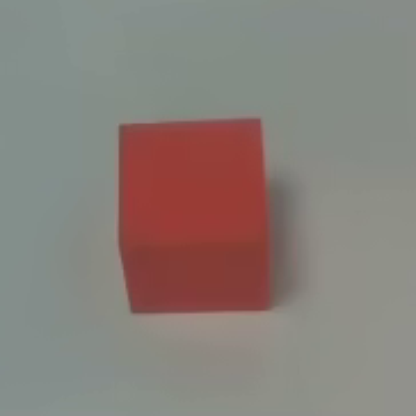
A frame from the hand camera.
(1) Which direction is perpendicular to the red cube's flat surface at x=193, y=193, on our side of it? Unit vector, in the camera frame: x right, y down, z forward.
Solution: (-0.02, -0.56, -0.83)
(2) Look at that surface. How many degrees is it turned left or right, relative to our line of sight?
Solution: 2° left
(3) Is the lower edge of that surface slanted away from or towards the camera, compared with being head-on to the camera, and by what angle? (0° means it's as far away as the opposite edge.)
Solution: 35° towards
